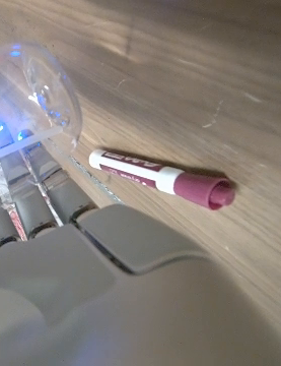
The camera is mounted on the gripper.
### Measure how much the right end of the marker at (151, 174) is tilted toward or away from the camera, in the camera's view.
43° toward the camera.

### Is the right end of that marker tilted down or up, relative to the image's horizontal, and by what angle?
17° down.

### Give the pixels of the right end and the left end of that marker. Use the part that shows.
(233, 200) and (90, 155)

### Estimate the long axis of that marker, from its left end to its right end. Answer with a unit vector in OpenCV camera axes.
[0.69, 0.28, -0.66]

